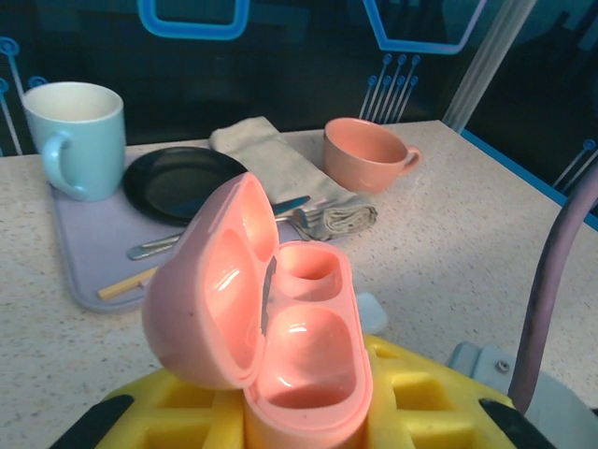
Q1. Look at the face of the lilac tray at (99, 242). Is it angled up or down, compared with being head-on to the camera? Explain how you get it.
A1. Normal (right, down, forward): [0.21, -0.72, -0.66]
Result: Up.

